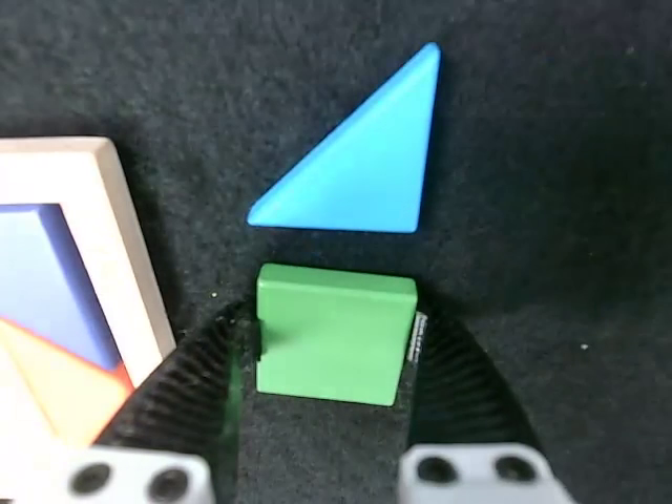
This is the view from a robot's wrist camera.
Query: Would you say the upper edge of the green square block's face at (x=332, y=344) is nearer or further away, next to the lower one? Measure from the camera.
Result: Nearer.
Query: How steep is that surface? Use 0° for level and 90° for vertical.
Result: 3 degrees.
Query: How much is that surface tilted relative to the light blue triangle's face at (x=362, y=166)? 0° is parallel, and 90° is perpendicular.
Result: 4 degrees.
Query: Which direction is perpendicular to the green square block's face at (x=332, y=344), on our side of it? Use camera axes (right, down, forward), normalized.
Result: [-0.01, 0.55, -0.83]
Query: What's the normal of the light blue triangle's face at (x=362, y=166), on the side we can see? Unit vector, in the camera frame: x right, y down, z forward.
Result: [-0.07, 0.57, -0.82]
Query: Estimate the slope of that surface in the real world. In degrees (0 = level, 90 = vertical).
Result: 1 degree.
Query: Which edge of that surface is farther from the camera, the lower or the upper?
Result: The lower edge.
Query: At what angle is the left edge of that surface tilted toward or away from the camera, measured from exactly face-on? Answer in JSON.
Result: {"direction": "away", "degrees": 1}
